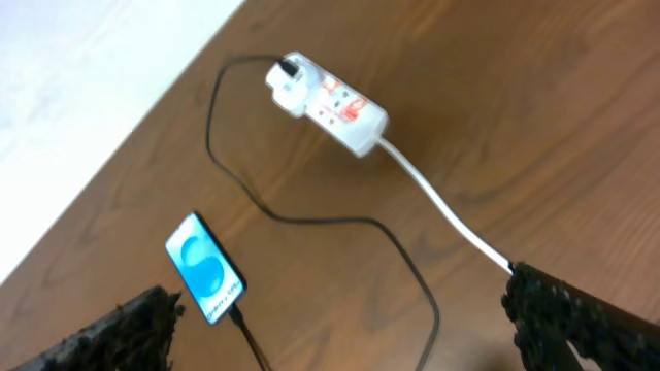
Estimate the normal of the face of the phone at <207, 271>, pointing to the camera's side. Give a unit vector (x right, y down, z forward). [-0.38, -0.25, -0.89]
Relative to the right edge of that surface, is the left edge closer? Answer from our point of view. no
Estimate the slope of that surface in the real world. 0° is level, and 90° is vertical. 2 degrees
